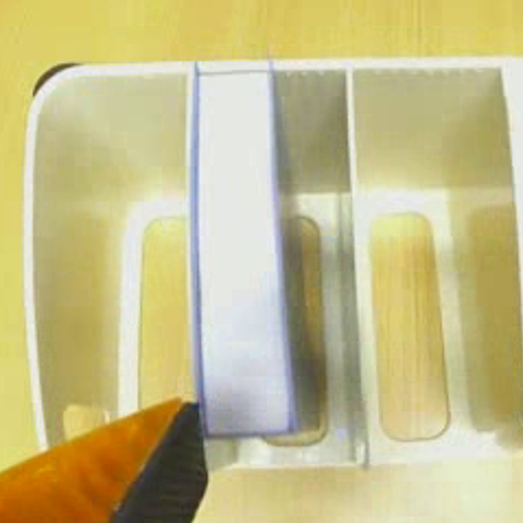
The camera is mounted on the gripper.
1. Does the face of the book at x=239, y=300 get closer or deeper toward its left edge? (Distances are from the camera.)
Deeper.
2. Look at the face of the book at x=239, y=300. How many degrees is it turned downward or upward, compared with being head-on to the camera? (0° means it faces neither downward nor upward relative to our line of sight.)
Upward by 7°.
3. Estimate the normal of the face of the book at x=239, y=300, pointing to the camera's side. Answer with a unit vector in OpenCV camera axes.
x=-0.15, y=-0.19, z=-0.97
